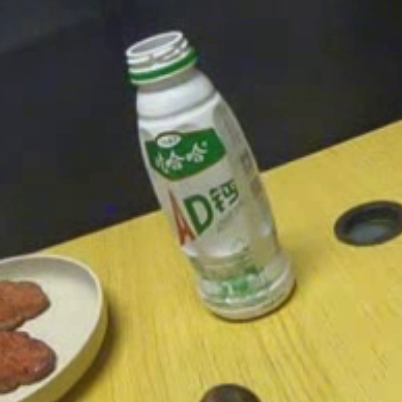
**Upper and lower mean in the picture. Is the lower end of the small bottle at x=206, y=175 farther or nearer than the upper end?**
farther

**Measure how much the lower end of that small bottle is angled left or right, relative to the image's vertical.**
20° right

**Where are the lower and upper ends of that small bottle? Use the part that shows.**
x=257, y=316 and x=154, y=35

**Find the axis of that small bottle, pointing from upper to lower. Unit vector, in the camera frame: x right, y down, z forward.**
(0.29, 0.89, 0.36)

